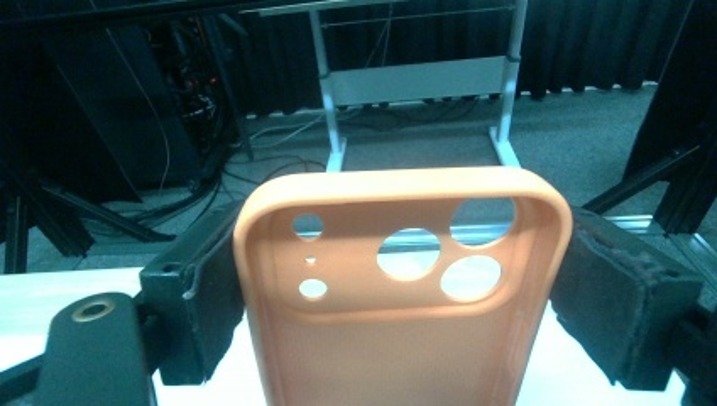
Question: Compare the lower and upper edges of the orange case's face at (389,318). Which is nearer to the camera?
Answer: upper

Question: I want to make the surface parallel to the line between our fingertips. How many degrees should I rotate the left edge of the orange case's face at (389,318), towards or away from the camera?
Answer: turn it away from the camera by 2°

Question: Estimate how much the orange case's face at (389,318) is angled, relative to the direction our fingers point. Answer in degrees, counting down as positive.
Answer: 5

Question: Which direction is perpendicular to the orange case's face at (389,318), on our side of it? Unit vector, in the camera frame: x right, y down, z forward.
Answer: x=0.04, y=0.38, z=-0.92

